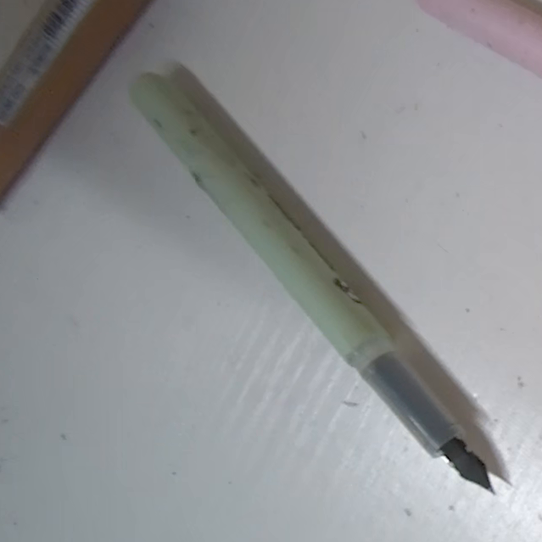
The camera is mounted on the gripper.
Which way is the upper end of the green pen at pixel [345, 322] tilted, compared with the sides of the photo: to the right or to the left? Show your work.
Ends: upper [140, 75]; lower [487, 493]
Result: left
